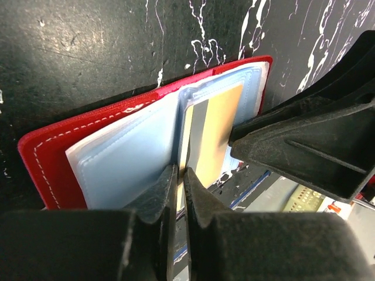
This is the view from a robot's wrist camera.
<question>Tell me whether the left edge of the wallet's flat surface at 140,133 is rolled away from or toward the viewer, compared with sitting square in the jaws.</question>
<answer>Toward the viewer.</answer>
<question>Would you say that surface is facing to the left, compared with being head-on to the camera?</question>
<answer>No.</answer>
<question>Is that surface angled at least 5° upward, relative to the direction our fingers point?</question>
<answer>Yes.</answer>
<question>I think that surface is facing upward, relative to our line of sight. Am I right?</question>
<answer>No.</answer>
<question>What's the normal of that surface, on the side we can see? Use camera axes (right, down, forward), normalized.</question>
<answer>(0.68, 0.44, -0.59)</answer>
